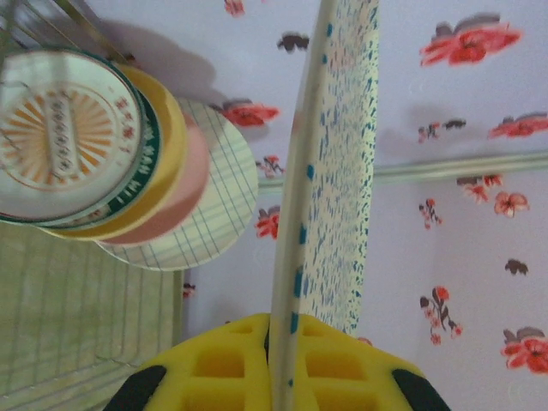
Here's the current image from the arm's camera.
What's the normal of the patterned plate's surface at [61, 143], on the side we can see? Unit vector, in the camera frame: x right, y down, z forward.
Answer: [0.12, -0.23, -0.96]
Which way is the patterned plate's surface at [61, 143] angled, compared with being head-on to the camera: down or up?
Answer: Up.
